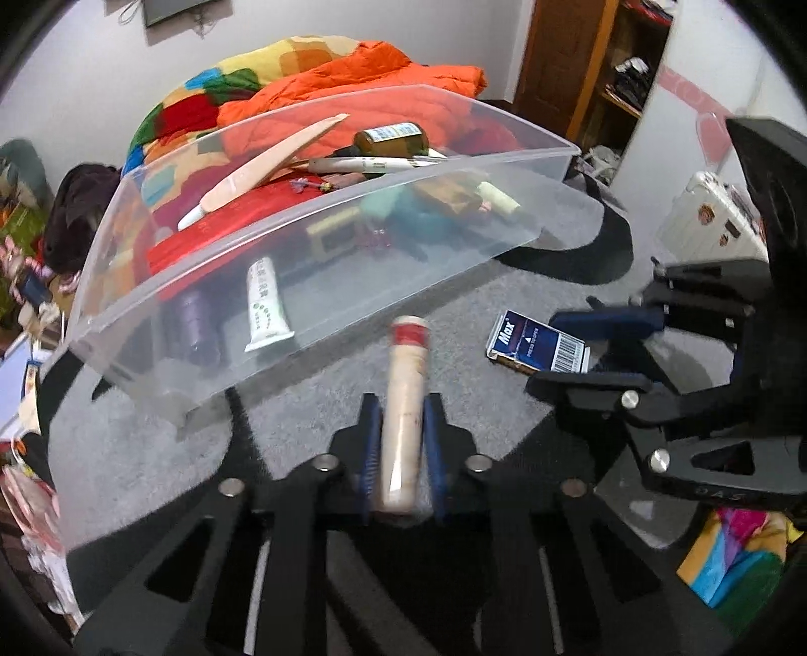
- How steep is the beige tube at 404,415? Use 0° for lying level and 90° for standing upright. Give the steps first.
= Ends: upper 411,316; lower 396,513
Axis, lower to upper (right, down, forward): [0.07, -0.84, 0.55]
Up: [0.02, -0.58, -0.81]
Result: 2 degrees
